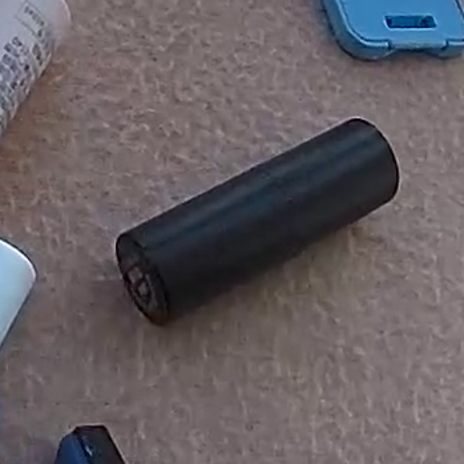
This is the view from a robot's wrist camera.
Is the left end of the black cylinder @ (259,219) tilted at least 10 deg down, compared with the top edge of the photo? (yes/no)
yes
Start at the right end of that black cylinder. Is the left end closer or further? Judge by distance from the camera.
closer
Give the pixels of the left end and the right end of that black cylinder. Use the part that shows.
(128,291) and (388,145)
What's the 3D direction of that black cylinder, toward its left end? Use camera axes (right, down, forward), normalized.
(-0.79, 0.42, -0.45)
